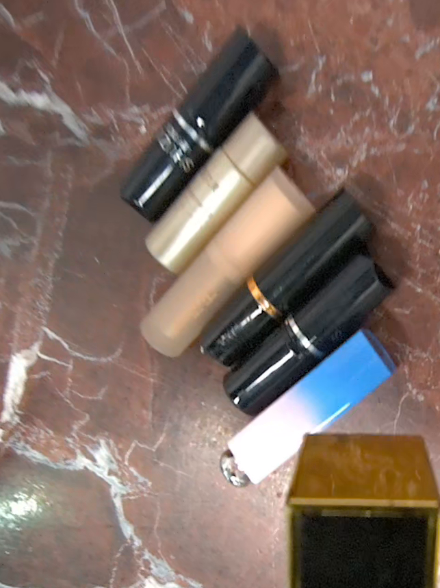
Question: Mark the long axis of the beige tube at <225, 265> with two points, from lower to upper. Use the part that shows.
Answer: <155, 349> and <293, 182>

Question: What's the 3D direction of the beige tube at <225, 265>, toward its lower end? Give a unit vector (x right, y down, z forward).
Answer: (-0.62, 0.70, 0.35)

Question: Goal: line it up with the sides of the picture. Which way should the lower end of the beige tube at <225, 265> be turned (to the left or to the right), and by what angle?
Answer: Turn it 40 degrees to the right

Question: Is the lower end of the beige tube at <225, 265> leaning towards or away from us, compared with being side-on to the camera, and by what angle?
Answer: 19 degrees away from us

